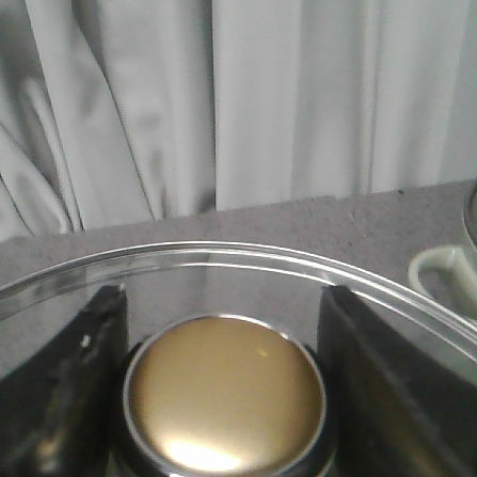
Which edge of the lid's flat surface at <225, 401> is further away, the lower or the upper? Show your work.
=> Normal (right, down, forward): (0.04, -0.78, -0.63)
Result: Upper
